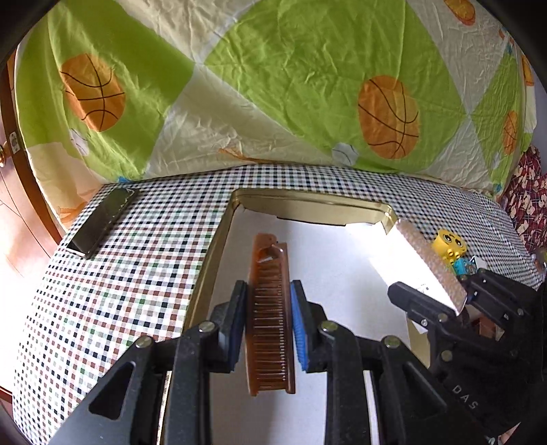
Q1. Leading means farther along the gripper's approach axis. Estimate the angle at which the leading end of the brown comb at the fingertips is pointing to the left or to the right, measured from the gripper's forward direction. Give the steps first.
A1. Ends: upper (268, 233); lower (269, 395)
Axis, lower to upper (right, down, forward): [-0.02, -0.75, 0.67]
Fingers: [-0.04, -0.21, 0.98]
Result: 0°

